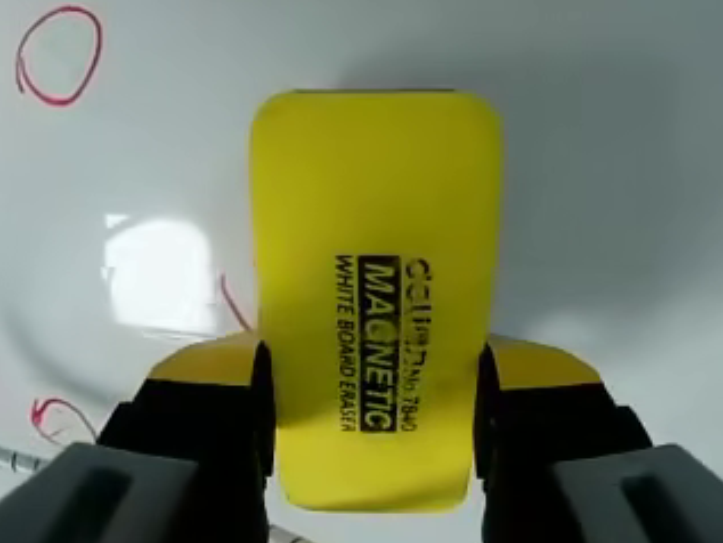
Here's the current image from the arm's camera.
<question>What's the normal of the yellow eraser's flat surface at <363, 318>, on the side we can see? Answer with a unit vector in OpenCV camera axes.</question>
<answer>(-0.04, 0.34, -0.94)</answer>
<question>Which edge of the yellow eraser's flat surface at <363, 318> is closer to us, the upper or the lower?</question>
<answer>upper</answer>
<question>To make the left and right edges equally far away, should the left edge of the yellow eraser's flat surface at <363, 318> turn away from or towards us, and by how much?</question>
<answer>turn it 2 deg towards us</answer>
